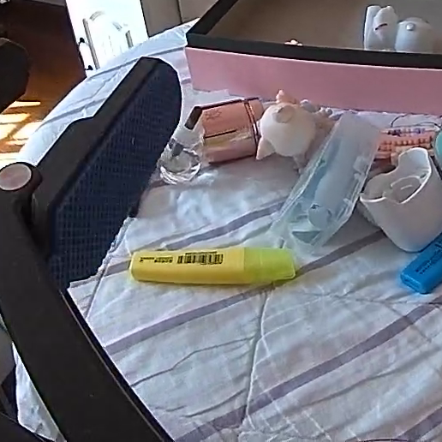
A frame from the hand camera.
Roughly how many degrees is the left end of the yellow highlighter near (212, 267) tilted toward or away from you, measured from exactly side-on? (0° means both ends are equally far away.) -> away by 14°
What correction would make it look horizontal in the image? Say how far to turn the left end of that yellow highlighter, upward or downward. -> turn it up by 1°
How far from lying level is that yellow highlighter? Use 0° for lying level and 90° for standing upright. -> 2°
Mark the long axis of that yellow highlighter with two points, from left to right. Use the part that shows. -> (129, 265) and (294, 263)
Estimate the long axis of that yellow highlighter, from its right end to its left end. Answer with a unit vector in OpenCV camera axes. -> (-0.97, 0.07, 0.21)
